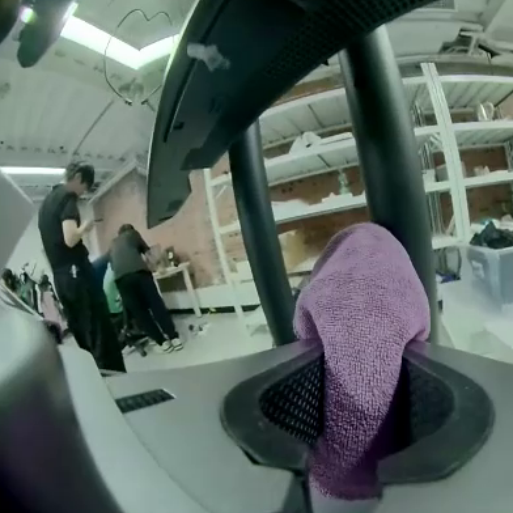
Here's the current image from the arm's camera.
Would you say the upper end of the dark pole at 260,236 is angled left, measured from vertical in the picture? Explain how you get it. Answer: Ends: upper 244,123; lower 289,342
Result: Yes.
